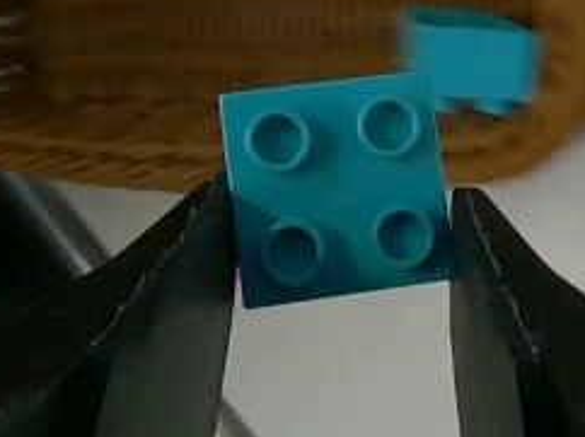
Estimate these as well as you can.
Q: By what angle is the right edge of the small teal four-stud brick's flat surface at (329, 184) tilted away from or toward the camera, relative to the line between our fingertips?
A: 2° away.
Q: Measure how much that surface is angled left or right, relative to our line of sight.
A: 1° left.
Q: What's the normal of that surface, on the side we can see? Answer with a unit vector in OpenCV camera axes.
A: [-0.06, 0.02, -1.00]
